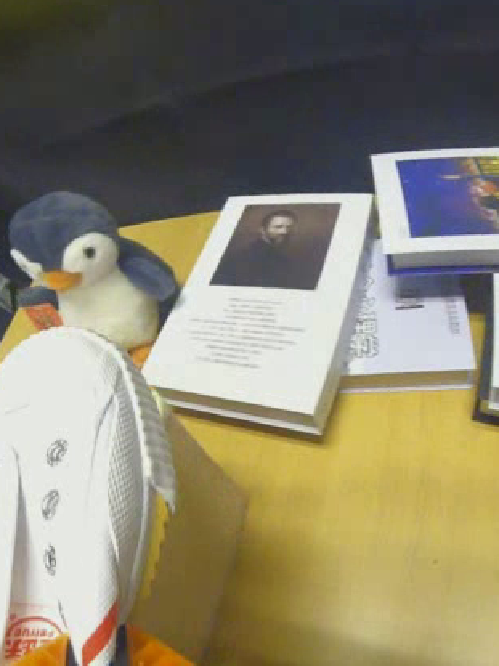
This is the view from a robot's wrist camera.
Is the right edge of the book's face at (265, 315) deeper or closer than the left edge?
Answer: Closer
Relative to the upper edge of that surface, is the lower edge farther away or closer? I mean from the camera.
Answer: Closer
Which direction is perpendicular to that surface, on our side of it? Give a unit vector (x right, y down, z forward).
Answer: [-0.33, -0.60, -0.73]
